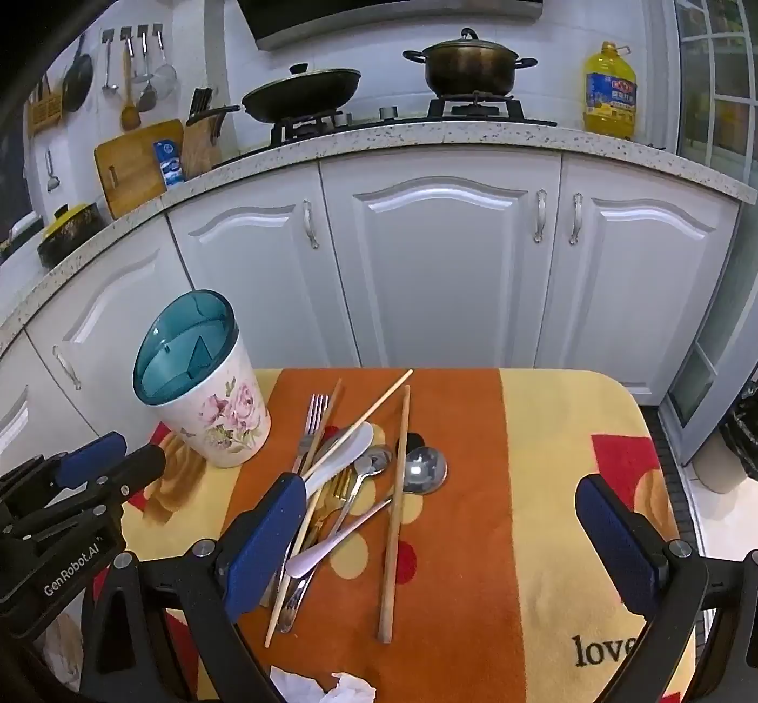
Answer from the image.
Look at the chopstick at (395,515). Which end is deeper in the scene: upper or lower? the upper end
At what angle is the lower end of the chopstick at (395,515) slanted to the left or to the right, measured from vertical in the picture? to the left by 6°
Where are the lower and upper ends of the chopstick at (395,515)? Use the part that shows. (384,643) and (409,386)
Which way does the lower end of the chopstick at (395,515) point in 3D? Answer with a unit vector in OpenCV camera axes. (-0.15, 0.67, -0.73)
